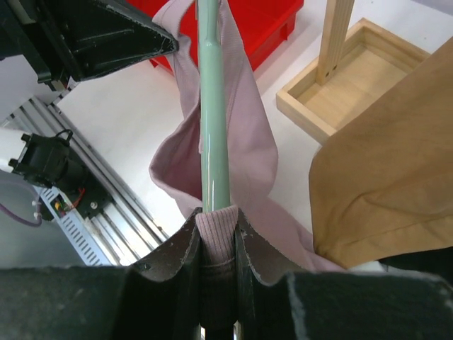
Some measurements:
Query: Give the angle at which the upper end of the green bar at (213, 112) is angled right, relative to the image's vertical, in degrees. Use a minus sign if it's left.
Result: -3
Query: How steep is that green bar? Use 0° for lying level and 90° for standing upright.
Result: 1 deg.
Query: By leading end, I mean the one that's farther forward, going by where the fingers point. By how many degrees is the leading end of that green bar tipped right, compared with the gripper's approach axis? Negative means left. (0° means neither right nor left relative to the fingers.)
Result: -4
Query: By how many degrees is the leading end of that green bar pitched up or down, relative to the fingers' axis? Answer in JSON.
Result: {"direction": "up", "degrees": 19}
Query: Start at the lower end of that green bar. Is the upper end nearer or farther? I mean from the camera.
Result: Farther.
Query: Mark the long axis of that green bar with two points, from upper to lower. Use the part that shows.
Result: (206, 0) and (218, 211)
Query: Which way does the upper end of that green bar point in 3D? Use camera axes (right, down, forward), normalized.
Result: [-0.07, -0.93, 0.36]
